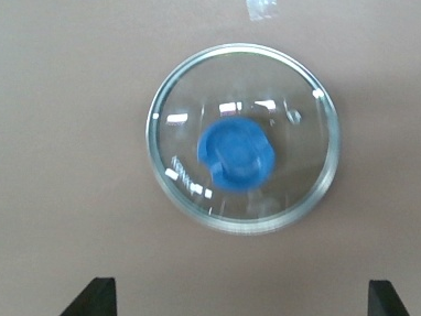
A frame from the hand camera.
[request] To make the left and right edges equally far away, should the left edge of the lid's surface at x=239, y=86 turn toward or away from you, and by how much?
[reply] Turn it 6 deg toward me
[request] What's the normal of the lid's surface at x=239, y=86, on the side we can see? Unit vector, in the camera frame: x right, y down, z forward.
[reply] x=-0.17, y=0.27, z=-0.95
